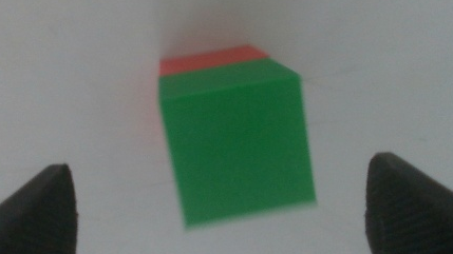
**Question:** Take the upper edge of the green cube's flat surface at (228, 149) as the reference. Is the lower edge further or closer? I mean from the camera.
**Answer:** Further.

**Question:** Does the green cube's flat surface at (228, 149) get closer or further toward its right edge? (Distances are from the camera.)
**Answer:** Further.

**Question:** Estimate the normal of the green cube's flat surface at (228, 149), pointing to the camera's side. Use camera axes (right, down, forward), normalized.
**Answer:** (0.19, 0.33, -0.93)

